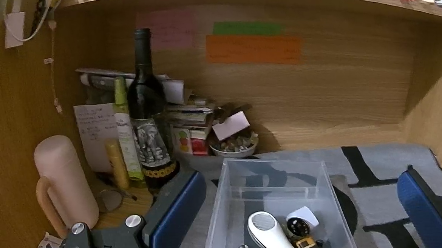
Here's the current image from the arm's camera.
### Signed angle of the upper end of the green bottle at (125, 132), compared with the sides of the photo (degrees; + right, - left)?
-10

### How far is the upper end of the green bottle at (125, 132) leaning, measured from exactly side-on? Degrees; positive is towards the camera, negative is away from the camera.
21

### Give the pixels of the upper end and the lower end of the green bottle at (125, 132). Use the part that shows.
(118, 76) and (138, 187)

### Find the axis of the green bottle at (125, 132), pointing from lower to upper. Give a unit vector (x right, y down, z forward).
(-0.03, -0.94, -0.35)

